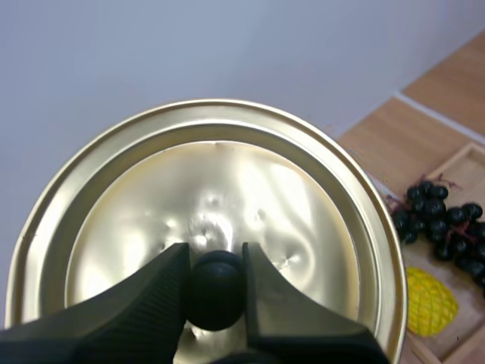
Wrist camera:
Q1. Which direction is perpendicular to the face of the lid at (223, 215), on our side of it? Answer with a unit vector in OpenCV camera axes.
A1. (-0.02, -0.14, -0.99)

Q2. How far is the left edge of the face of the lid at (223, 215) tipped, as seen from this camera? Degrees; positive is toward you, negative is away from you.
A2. -5

